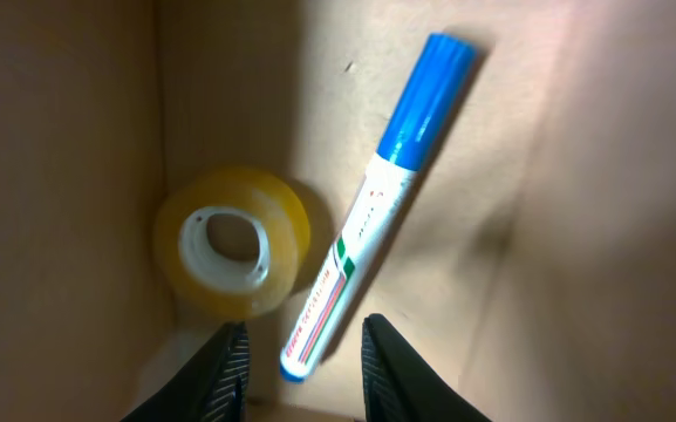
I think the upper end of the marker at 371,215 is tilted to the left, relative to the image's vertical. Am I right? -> No
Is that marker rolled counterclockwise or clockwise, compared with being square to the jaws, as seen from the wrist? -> Clockwise
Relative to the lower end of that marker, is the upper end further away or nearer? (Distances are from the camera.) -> Nearer
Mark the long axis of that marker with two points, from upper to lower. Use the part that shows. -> 460,40 and 287,379
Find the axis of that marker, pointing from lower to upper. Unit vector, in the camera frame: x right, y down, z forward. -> [0.39, -0.84, -0.38]
